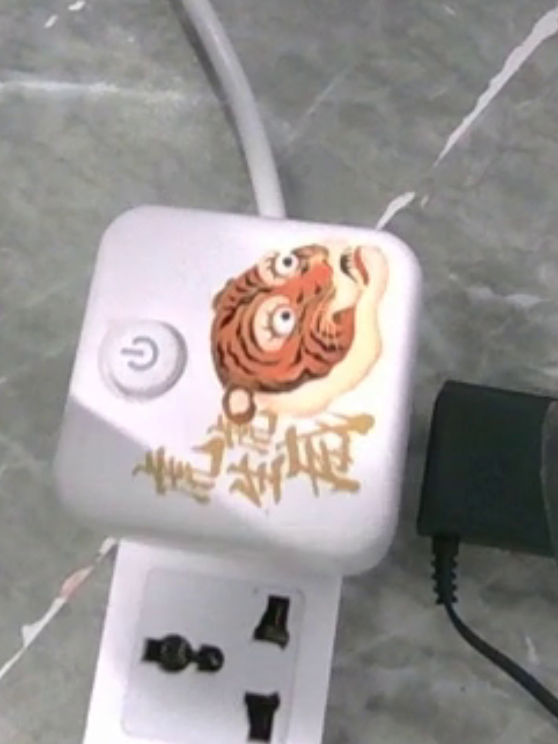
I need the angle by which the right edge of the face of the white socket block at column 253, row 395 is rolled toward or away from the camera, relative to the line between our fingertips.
toward by 4°

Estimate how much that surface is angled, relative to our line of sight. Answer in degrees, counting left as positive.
7

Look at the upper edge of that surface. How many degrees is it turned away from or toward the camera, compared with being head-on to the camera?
away by 11°

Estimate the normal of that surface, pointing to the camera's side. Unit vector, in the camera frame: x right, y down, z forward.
[-0.09, -0.22, -0.97]

